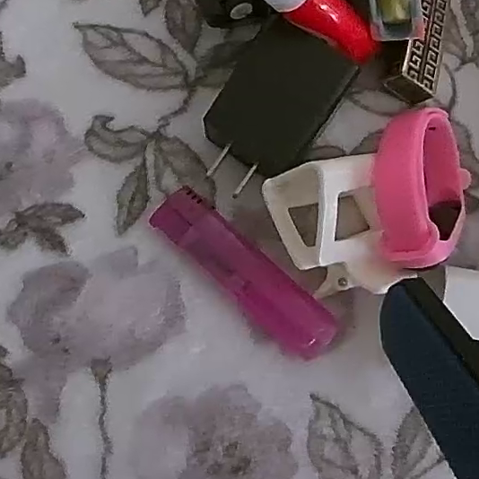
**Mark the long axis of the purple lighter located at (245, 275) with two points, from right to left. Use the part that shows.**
(323, 352) and (167, 197)

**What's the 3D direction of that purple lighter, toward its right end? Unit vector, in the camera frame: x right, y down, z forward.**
(0.71, 0.70, -0.04)

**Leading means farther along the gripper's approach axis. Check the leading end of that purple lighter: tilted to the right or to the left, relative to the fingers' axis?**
Left.

